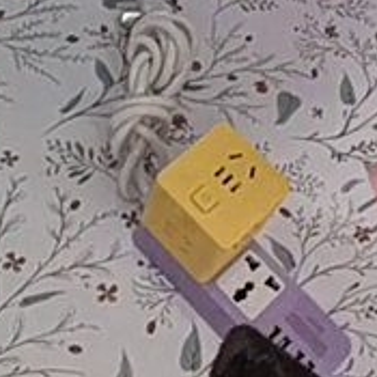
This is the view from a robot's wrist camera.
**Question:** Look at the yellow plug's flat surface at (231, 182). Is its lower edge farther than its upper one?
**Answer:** nope

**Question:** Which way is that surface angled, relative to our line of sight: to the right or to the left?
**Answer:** right

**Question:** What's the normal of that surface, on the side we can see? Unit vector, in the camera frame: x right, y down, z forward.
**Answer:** (0.19, -0.44, -0.88)

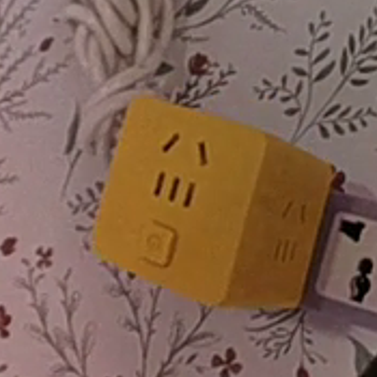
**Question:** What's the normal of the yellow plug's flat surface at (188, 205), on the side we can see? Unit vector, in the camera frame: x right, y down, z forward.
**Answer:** (-0.53, -0.16, -0.83)

